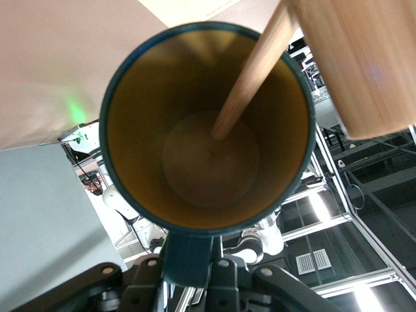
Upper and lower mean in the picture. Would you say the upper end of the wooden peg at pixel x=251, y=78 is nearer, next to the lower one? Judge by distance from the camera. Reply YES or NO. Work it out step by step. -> Ends: upper x=294, y=5; lower x=216, y=138
Axis, lower to upper (right, down, forward): x=0.21, y=-0.35, z=-0.91
Result: YES
